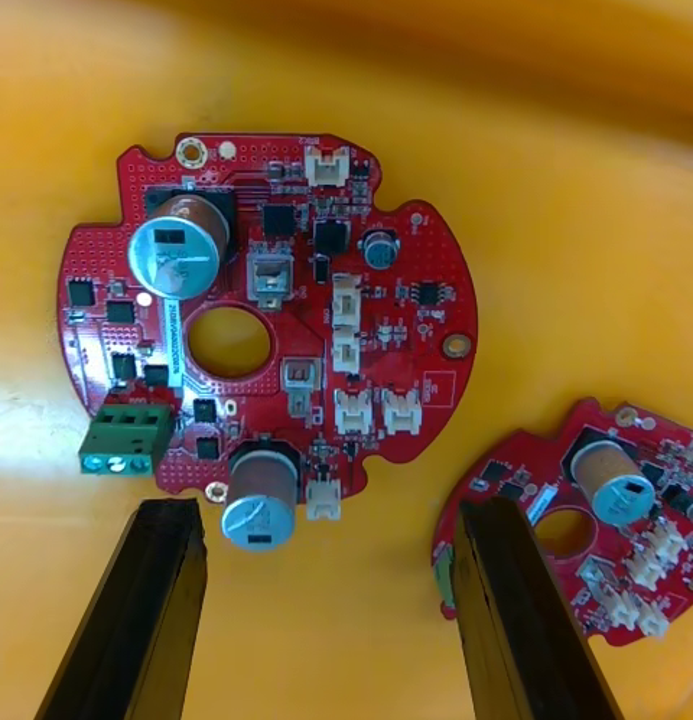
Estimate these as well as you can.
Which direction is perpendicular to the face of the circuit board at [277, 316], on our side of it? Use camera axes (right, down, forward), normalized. (0.03, 0.54, -0.84)
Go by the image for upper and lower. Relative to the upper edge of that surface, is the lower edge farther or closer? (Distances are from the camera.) Farther.
